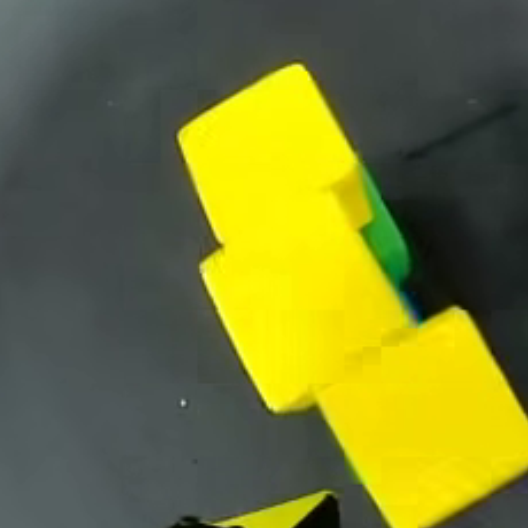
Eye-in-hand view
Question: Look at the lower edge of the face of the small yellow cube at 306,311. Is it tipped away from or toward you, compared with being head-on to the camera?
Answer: toward me

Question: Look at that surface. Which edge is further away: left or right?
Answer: the left edge

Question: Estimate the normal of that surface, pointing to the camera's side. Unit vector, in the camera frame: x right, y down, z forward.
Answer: x=-0.32, y=-0.24, z=-0.92

